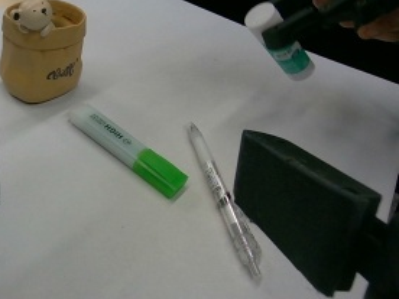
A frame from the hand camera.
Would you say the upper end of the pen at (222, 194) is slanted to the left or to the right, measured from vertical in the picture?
To the left
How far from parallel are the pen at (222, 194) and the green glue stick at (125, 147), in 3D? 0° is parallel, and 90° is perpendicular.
41°
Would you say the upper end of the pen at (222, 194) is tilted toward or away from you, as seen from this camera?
Away from me
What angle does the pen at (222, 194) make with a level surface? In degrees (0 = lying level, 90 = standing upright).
0°
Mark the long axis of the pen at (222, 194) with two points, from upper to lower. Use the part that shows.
(189, 123) and (260, 277)
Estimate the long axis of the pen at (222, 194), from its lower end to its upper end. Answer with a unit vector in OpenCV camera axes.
x=-0.31, y=-0.73, z=0.61
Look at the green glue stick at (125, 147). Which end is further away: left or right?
The left end
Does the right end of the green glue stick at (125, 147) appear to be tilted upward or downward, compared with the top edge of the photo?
Downward
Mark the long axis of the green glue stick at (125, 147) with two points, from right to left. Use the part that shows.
(181, 189) and (72, 108)
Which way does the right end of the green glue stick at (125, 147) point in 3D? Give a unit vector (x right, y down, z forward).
x=0.82, y=0.55, z=-0.16
